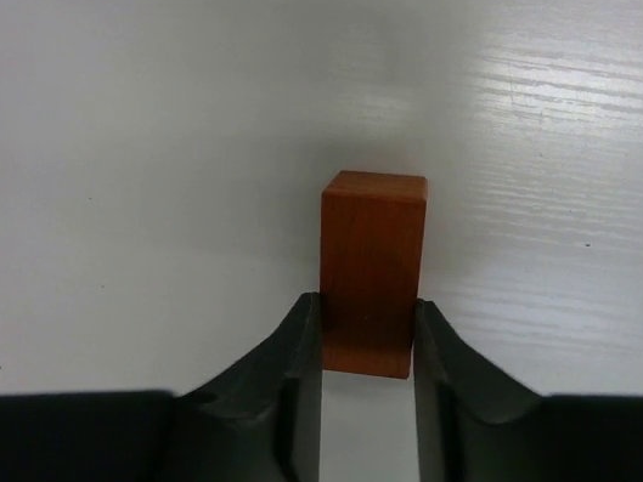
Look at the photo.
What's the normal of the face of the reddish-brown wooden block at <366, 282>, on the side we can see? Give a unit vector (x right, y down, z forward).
[-0.21, 0.37, -0.90]
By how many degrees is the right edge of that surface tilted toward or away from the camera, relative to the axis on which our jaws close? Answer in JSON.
{"direction": "toward", "degrees": 7}
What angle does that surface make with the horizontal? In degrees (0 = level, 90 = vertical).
3 deg
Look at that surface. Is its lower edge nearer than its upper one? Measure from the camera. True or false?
false
